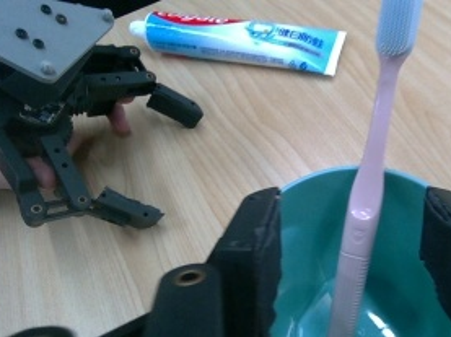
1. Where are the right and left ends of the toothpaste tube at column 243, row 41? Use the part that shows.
column 343, row 53 and column 129, row 28
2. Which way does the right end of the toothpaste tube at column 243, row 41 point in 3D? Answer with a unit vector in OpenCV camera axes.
[0.90, 0.16, -0.40]
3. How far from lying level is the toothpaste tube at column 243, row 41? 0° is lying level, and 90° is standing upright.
4 degrees
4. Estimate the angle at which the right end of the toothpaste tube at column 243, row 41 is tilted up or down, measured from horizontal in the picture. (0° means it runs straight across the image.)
7 degrees down
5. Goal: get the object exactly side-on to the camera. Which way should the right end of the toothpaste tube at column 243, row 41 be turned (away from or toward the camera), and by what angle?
turn it 25 degrees away from the camera
